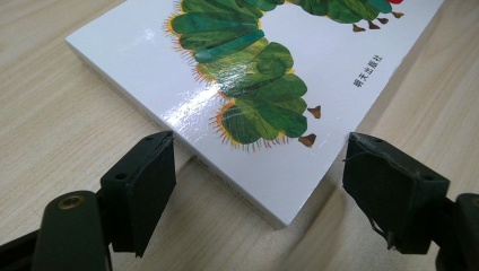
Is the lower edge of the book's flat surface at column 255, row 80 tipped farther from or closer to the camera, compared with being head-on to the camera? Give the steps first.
Normal (right, down, forward): x=0.06, y=-0.41, z=-0.91
Result: Closer to the camera.
